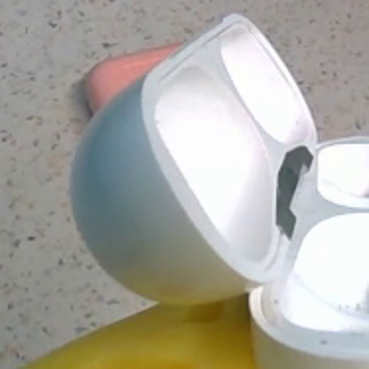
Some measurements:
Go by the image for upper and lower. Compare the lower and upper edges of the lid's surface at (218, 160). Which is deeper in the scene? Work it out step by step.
Normal (right, down, forward): [0.81, -0.44, -0.38]
Result: upper
